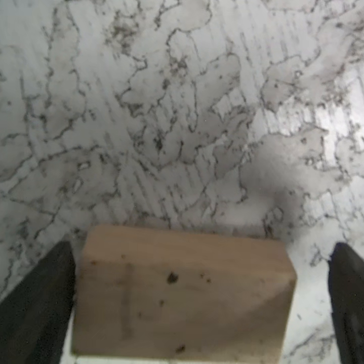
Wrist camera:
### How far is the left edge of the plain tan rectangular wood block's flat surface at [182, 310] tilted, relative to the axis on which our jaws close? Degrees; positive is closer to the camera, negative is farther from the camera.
3

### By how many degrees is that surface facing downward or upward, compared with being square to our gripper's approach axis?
17 degrees up

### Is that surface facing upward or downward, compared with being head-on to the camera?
Down

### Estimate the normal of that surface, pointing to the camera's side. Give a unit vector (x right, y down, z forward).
[0.01, 0.45, -0.89]

